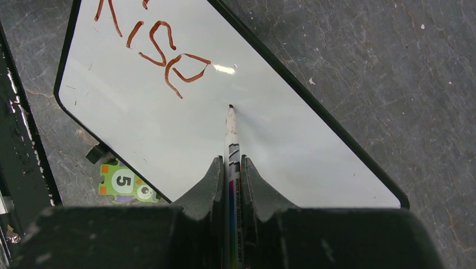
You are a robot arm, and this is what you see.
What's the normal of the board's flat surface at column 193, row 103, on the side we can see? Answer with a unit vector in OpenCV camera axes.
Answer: x=-0.35, y=0.50, z=-0.79
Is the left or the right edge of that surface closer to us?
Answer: The right edge.
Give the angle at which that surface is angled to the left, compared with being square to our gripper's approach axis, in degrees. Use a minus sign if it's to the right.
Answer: 21
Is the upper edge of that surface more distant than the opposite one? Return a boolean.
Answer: False
